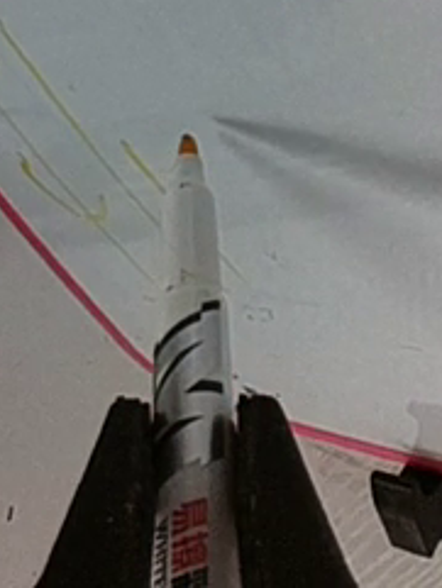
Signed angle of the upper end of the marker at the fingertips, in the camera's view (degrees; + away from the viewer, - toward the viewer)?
43

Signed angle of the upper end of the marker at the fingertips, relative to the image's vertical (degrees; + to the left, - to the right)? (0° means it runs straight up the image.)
2

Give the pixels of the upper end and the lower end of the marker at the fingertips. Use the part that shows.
(188, 135) and (201, 587)

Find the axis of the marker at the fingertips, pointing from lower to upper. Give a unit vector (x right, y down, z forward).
[-0.05, -0.72, 0.70]

